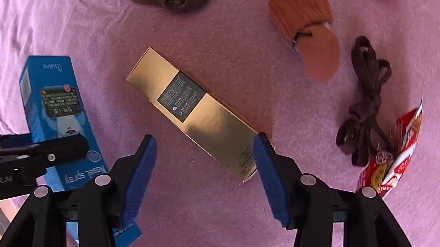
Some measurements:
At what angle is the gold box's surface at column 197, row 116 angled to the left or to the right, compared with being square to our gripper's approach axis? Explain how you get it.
Normal (right, down, forward): (-0.15, 0.07, -0.99)
Fingers: (-0.07, -0.43, 0.90)
Result: left by 14 degrees
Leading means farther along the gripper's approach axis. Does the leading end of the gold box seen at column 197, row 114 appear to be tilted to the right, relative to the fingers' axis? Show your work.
Ends: left column 138, row 58; right column 257, row 169
Axis, right to left (right, down, forward): (-0.73, -0.68, 0.06)
Fingers: (-0.07, -0.43, 0.90)
Result: no
